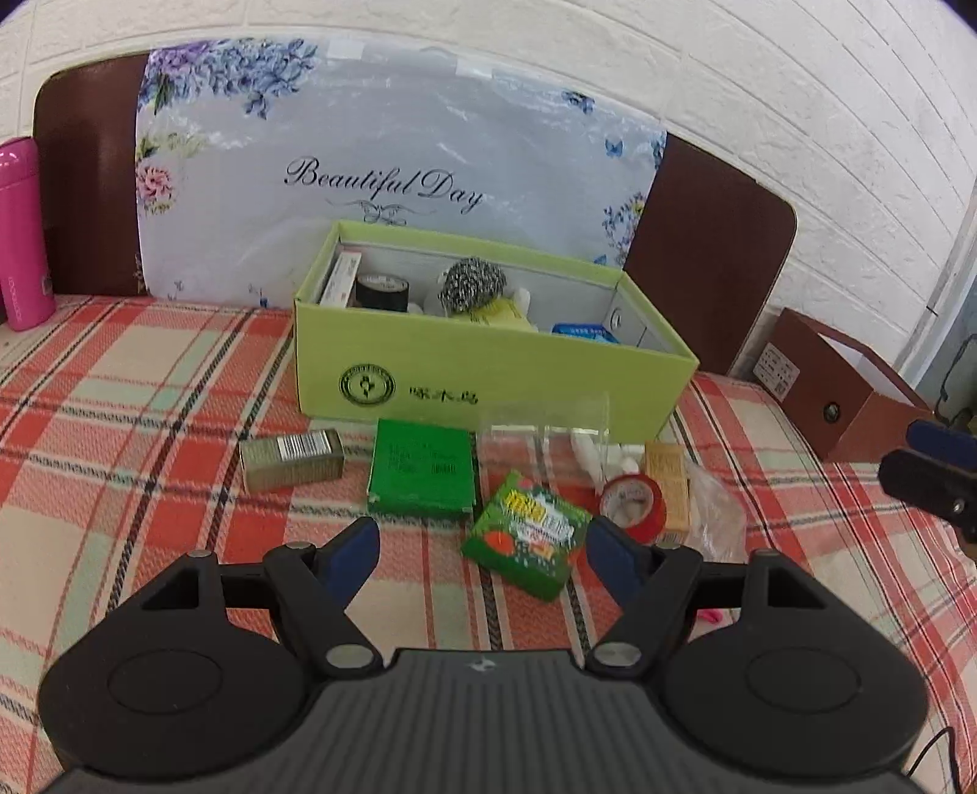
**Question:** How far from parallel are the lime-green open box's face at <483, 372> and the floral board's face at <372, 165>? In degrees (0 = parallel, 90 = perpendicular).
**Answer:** 3 degrees.

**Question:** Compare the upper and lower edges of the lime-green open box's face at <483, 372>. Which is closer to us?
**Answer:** The upper edge.

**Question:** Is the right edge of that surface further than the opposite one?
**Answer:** Yes.

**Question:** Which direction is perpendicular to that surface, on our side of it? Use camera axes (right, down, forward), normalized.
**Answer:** [0.13, 0.65, -0.75]

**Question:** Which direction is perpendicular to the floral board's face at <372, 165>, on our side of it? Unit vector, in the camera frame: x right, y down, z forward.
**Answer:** [0.14, 0.61, -0.78]

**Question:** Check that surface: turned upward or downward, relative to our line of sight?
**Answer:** Downward.

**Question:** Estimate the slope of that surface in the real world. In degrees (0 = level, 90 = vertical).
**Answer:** 87 degrees.

